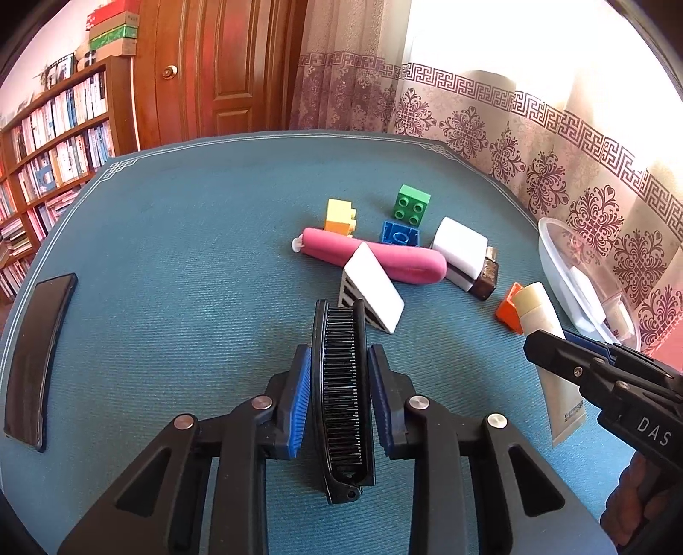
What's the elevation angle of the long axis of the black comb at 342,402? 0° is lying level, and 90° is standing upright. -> 12°
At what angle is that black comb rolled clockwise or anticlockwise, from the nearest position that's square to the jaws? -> 4° anticlockwise
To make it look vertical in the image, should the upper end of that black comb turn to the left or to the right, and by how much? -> turn it 3° to the right
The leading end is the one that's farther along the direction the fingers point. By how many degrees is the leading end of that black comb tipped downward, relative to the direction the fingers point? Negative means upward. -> -46
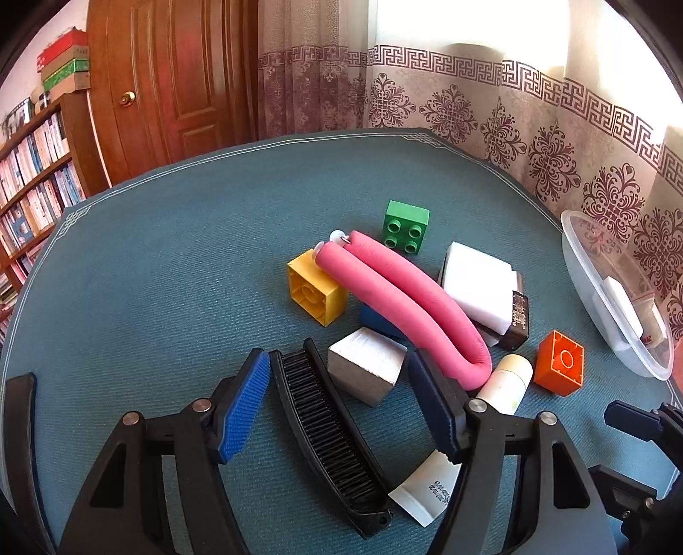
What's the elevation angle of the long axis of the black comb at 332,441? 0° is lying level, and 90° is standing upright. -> 0°
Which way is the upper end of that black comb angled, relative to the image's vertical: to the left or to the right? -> to the left
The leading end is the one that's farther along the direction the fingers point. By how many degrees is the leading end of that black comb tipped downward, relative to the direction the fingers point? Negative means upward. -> -34
